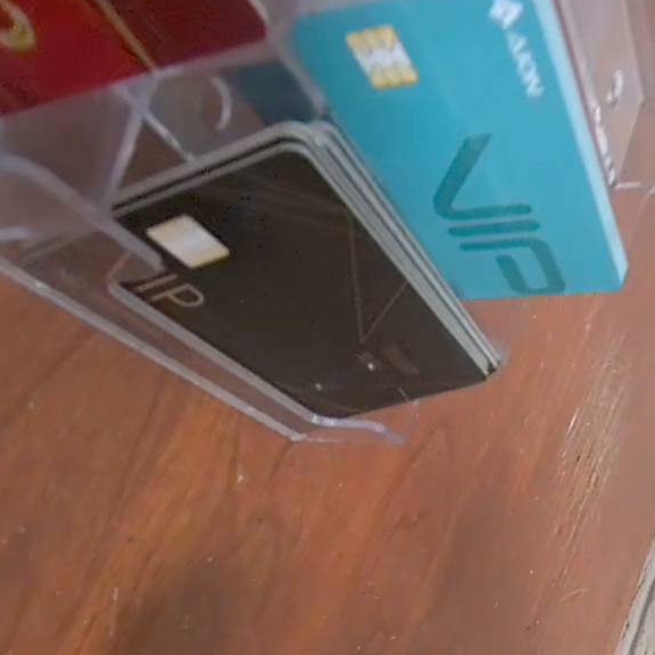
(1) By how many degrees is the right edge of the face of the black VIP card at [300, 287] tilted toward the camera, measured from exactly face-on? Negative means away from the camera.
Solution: -8
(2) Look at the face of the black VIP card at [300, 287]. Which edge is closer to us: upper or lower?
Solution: the upper edge
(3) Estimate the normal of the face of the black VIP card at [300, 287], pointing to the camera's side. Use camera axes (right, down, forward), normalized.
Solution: [0.08, 0.87, -0.48]
